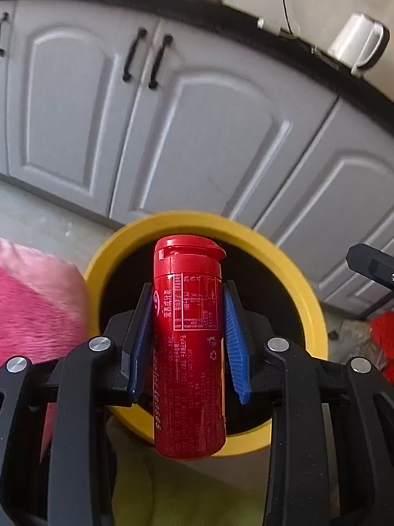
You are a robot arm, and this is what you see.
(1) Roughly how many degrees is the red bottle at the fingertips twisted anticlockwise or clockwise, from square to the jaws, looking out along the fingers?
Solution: 2° clockwise
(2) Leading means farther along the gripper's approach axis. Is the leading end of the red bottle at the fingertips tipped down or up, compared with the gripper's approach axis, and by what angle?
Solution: 52° up
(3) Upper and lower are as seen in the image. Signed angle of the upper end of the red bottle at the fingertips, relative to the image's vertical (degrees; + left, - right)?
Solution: -1
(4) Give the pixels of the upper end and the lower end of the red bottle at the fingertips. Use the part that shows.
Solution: [190, 234] and [185, 458]
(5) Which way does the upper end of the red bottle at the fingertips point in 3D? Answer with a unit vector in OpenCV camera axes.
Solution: (0.01, -0.96, 0.27)
